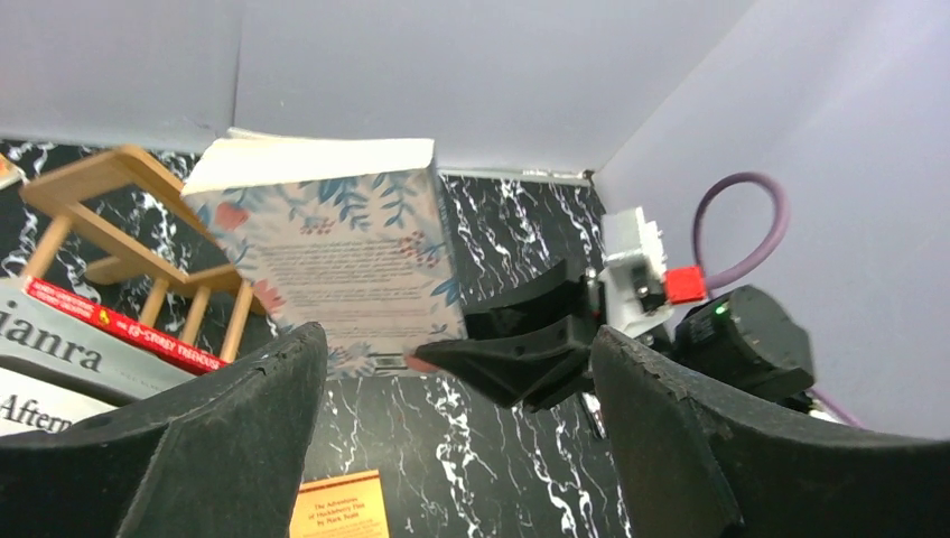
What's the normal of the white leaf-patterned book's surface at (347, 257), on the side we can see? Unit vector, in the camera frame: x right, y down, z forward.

(-0.01, 0.75, -0.66)

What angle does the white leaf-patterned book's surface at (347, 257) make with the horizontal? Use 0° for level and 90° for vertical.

85 degrees

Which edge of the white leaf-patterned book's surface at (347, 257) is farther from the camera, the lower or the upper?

lower

